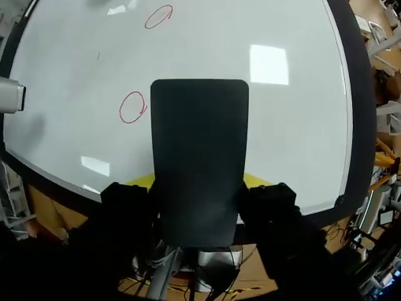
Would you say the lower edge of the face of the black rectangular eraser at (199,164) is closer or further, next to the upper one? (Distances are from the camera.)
further
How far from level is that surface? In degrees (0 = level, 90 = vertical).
10 degrees
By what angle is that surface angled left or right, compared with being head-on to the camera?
right by 1 degree
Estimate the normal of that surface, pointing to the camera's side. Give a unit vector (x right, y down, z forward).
x=0.02, y=0.31, z=-0.95
